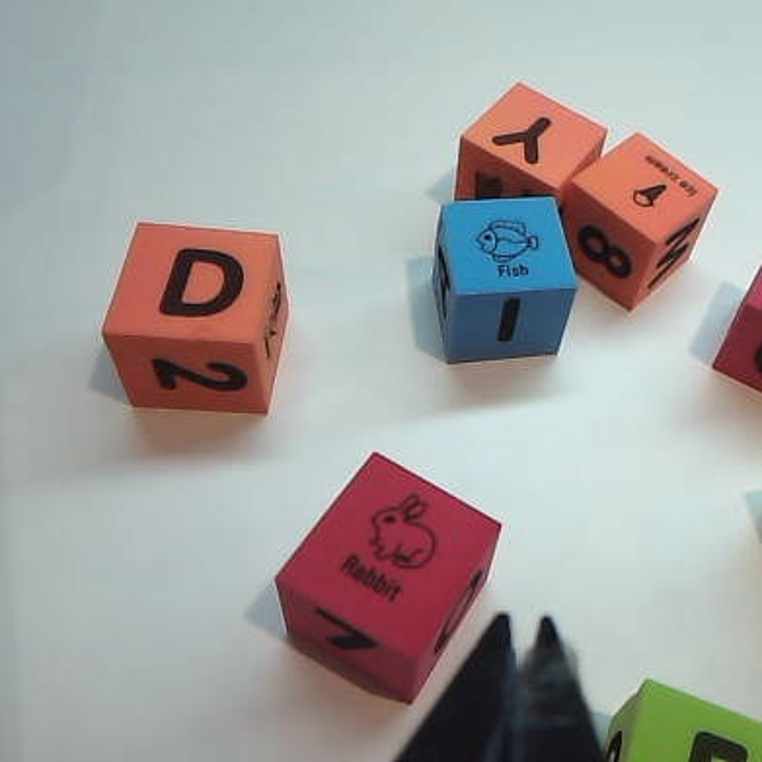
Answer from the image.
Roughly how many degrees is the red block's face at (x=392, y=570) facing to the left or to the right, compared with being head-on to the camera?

1 deg right.

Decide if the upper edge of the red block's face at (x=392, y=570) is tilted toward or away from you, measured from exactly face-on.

Away.

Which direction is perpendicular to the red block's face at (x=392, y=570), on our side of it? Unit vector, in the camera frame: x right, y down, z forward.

[0.01, -0.52, -0.85]

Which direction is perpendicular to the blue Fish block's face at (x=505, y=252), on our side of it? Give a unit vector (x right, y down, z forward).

[-0.01, -0.51, -0.86]

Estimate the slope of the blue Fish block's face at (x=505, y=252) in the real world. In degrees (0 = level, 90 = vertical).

1 deg.

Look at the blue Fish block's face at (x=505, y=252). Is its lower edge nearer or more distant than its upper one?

Nearer.

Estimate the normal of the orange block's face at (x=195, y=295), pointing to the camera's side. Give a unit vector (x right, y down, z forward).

[0.01, -0.52, -0.86]

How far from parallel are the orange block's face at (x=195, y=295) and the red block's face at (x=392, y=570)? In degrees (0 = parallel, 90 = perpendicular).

0 deg.

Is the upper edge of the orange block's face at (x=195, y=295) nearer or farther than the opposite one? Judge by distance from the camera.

Farther.

